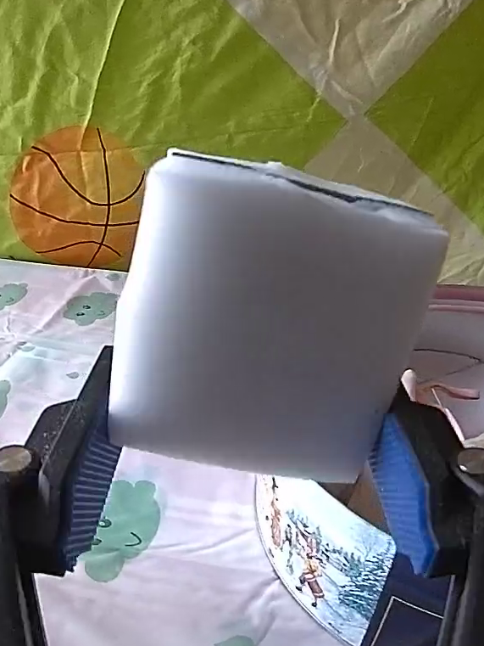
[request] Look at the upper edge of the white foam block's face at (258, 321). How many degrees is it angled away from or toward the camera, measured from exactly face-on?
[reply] toward the camera by 21 deg
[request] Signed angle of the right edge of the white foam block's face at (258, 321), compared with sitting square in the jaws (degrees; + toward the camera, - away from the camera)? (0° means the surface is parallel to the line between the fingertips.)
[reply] 3
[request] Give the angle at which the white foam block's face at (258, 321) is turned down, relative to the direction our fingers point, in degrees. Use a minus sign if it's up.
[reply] -4
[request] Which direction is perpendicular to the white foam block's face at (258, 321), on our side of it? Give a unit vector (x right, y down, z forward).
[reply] x=-0.05, y=0.36, z=-0.93
